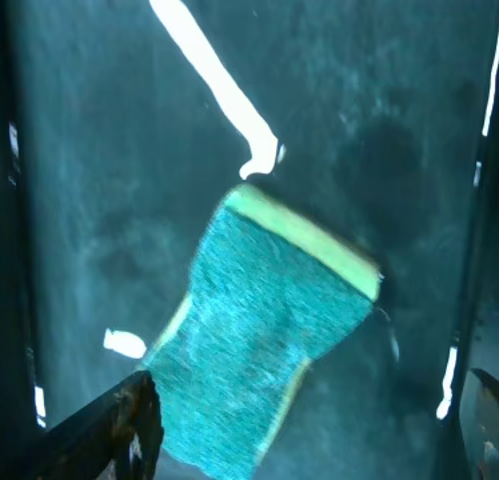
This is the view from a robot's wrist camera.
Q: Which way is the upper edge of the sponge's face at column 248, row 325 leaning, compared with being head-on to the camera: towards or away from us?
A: towards
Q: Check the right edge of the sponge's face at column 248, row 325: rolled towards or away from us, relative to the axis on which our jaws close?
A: towards
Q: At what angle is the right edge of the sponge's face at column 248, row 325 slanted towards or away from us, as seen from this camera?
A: towards by 17 deg
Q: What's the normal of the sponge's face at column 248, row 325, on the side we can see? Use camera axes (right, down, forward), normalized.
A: x=-0.28, y=0.16, z=-0.95
